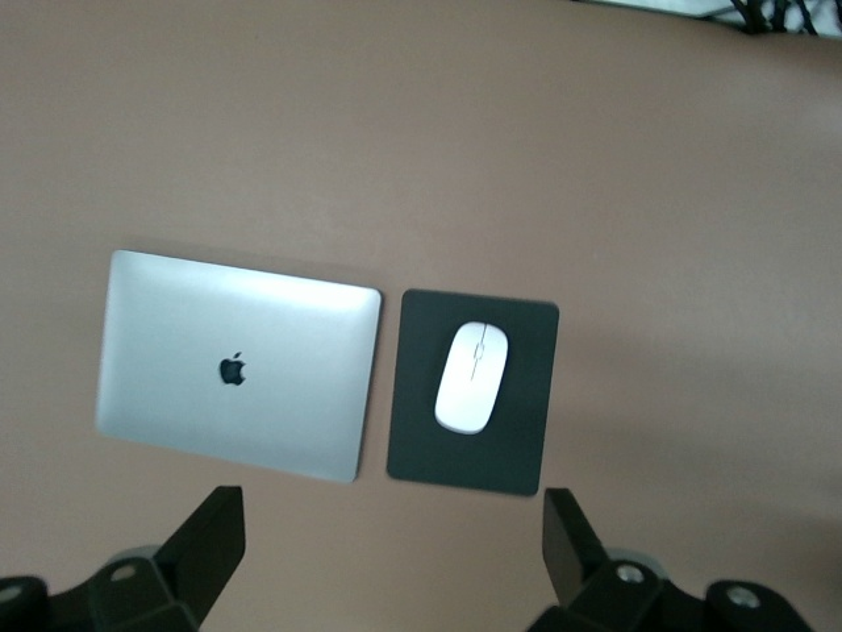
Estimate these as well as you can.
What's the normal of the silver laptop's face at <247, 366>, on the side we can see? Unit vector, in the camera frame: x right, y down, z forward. [-0.11, 0.06, -0.99]
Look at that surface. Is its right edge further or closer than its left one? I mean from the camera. Closer.
